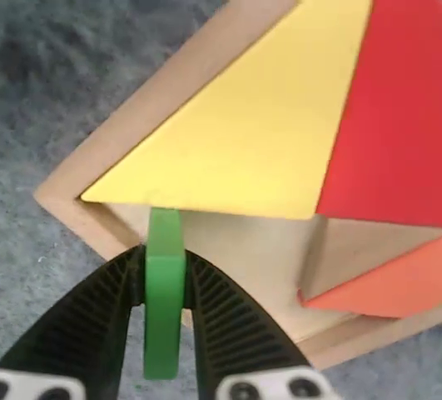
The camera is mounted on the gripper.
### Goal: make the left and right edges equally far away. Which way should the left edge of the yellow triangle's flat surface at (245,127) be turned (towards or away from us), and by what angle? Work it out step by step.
Normal (right, down, forward): [0.01, 0.52, -0.86]
Result: turn it 4 deg away from us

